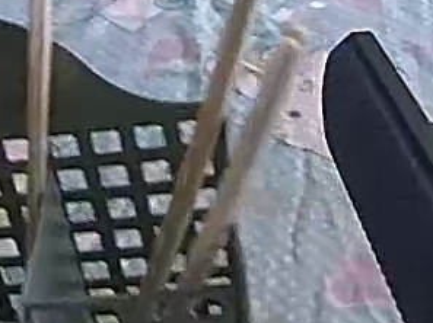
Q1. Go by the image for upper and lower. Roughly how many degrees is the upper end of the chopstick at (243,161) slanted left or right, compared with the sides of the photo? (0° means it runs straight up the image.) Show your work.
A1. Ends: upper (296,29); lower (186,291)
Result: Right by 23°

